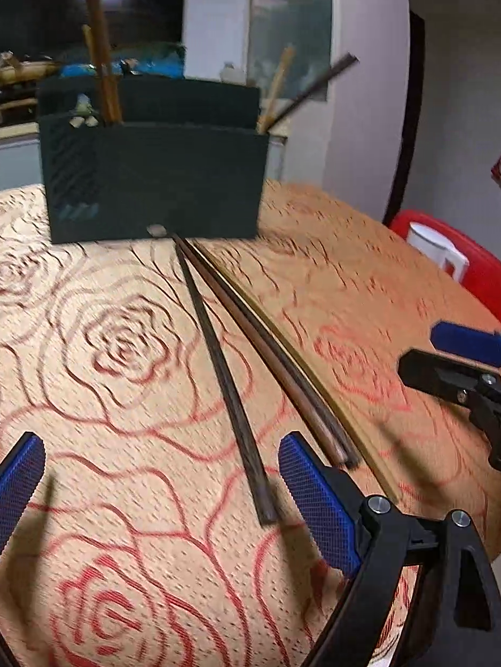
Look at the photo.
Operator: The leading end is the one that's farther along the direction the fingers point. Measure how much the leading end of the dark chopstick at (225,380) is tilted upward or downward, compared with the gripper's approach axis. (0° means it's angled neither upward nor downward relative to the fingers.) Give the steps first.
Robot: Ends: upper (172,237); lower (271,525)
Axis, lower to upper (right, down, forward): (-0.32, -0.63, 0.71)
Fingers: (-0.28, -0.22, 0.94)
Result: 27 degrees up.
